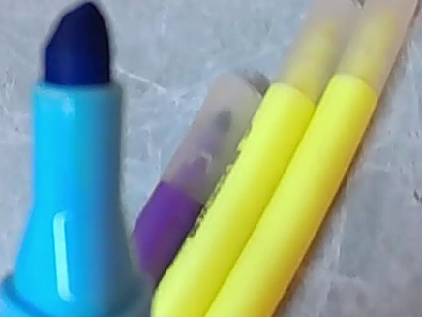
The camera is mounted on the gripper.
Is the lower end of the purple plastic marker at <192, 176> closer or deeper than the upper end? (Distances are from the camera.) Closer
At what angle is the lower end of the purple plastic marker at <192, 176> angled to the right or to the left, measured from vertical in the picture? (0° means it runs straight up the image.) 30° to the left
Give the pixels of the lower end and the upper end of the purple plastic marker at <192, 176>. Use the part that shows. <135, 271> and <245, 80>
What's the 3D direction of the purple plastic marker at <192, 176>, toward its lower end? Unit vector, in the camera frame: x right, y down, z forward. x=-0.45, y=0.81, z=-0.38
